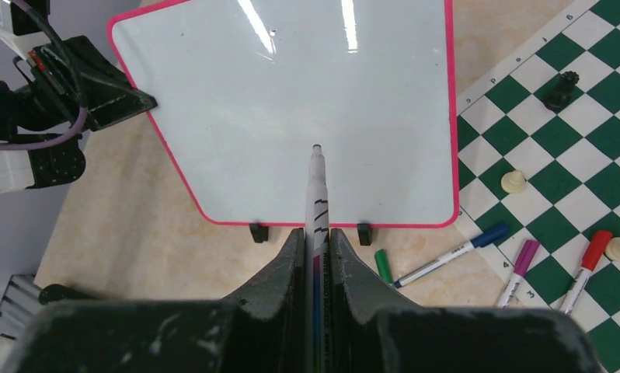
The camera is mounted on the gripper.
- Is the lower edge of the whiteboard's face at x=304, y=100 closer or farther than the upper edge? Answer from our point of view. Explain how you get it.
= Normal (right, down, forward): (-0.29, 0.54, -0.79)
Result: Farther
